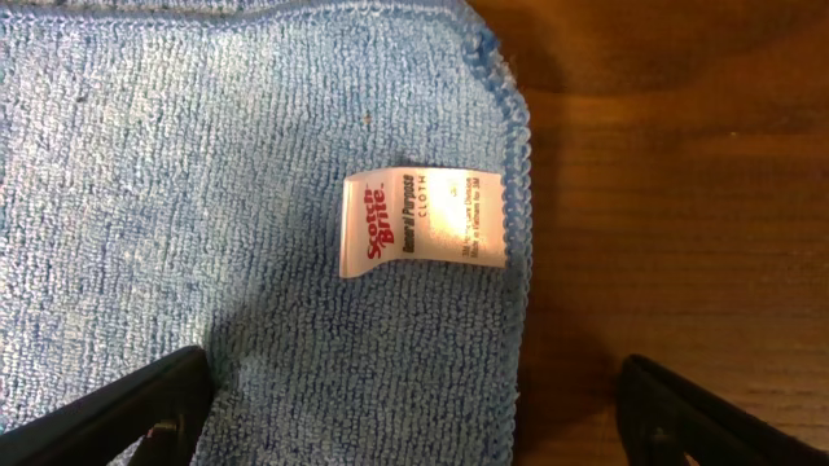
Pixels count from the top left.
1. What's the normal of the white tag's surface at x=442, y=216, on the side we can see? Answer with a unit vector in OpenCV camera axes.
[-0.08, 0.16, -0.98]
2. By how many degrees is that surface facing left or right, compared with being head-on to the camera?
Left by 1 degree.
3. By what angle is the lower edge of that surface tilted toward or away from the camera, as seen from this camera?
Away from the camera by 7 degrees.
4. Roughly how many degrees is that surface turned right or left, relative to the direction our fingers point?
Left by 5 degrees.
